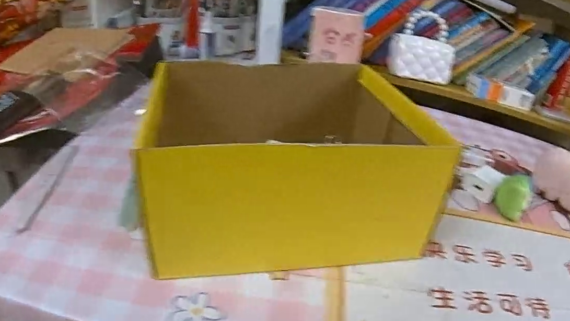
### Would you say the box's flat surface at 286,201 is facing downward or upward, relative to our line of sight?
down

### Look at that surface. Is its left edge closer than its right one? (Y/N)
Y

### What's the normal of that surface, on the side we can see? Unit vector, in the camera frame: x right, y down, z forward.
[0.19, 0.51, -0.84]

